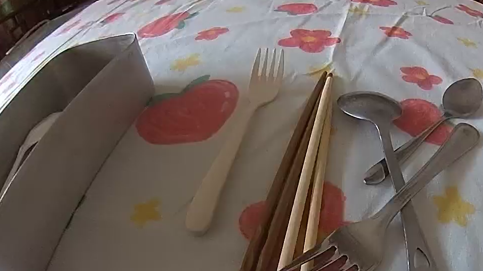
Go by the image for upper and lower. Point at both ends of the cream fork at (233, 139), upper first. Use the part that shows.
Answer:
(282, 49) and (192, 232)
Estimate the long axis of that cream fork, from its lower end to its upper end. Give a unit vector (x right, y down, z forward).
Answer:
[0.31, -0.67, 0.67]
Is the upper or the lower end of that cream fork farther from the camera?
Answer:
The upper end
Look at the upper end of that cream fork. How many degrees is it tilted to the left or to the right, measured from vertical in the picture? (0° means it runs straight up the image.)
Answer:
26° to the right
